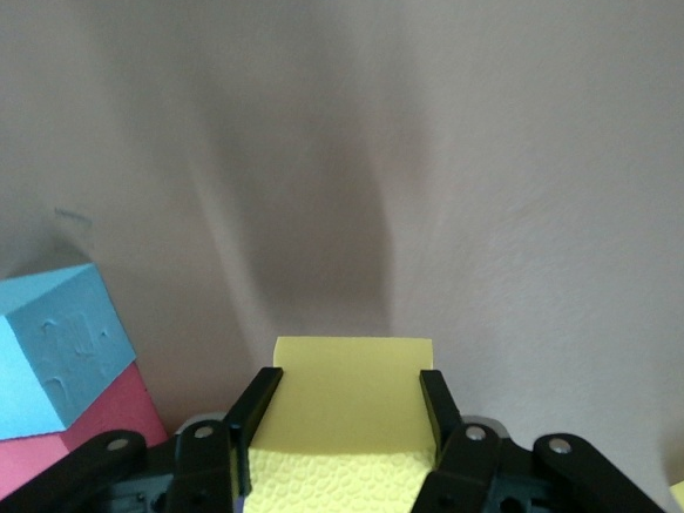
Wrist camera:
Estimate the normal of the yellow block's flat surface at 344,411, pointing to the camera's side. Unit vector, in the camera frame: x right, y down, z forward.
x=-0.01, y=-0.90, z=-0.44

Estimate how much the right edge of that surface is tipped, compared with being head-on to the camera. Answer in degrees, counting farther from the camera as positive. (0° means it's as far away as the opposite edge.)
-2

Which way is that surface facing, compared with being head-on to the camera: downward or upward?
Up.

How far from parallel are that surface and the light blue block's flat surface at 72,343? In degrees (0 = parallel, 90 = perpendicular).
75 degrees.

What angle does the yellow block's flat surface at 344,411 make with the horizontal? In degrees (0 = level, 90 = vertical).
86 degrees.

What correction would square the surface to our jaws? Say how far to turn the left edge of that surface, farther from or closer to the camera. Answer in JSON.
{"turn": "farther", "degrees": 2}

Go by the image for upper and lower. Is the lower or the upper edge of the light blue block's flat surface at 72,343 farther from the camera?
Upper.

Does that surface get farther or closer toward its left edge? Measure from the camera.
Closer.

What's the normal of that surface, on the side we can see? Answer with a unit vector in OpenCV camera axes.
x=0.96, y=-0.19, z=-0.22

